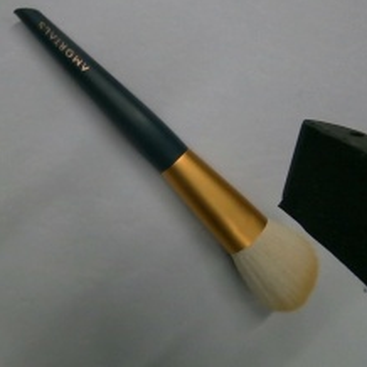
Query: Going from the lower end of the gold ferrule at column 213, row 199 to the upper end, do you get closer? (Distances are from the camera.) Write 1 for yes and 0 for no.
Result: 1
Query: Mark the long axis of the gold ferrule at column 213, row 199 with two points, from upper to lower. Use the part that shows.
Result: column 175, row 161 and column 253, row 241
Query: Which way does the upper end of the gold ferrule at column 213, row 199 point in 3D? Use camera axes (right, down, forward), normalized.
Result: (-0.68, -0.72, -0.11)
